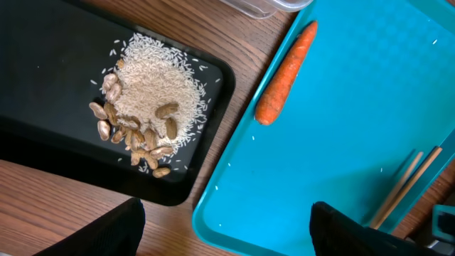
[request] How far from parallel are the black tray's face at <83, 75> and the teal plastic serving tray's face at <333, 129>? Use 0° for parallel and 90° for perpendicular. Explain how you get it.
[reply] Normal (right, down, forward): [0.06, 0.30, -0.95]
Other normal: [0.08, 0.32, -0.94]
Result: 1°
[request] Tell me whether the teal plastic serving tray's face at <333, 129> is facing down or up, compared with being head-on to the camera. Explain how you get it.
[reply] Normal (right, down, forward): [0.08, 0.32, -0.94]
Result: down
